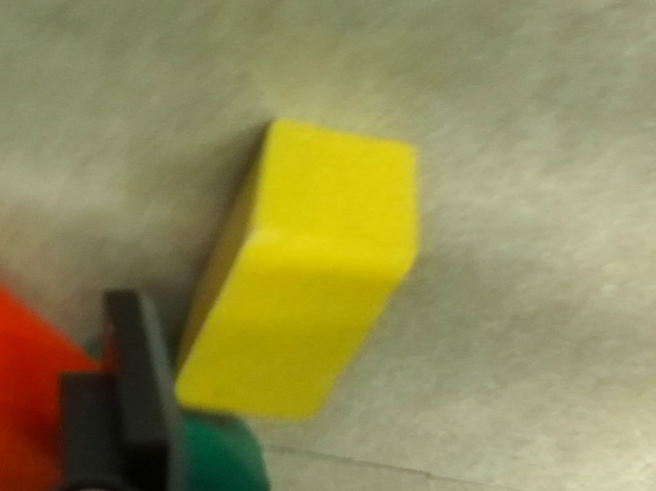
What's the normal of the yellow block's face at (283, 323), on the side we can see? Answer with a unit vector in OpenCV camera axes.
x=0.14, y=0.66, z=-0.74
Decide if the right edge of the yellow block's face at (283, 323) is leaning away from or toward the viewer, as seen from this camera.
away from the viewer
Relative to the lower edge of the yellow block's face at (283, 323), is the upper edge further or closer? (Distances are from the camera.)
closer
